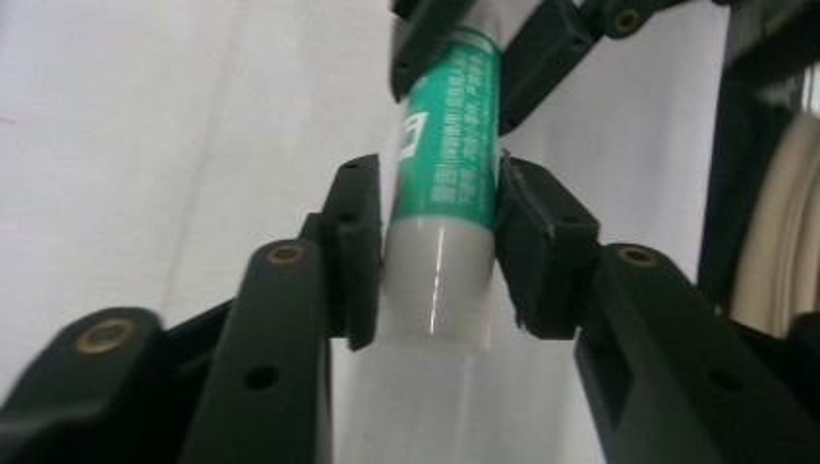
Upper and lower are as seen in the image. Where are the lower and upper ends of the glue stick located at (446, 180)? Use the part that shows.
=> (425, 344) and (470, 0)
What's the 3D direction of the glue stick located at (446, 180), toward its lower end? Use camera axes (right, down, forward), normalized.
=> x=-0.14, y=0.93, z=-0.33
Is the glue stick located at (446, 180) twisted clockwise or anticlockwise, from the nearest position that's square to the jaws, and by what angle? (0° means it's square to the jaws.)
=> 10 degrees clockwise
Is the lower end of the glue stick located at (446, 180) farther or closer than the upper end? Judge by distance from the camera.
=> Closer
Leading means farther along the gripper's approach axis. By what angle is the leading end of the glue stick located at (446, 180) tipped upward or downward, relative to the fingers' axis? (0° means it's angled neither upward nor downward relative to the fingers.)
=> 53 degrees upward
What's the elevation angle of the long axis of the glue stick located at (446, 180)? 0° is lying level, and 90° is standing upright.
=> 13 degrees
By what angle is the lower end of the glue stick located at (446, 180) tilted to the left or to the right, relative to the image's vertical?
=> 7 degrees to the left
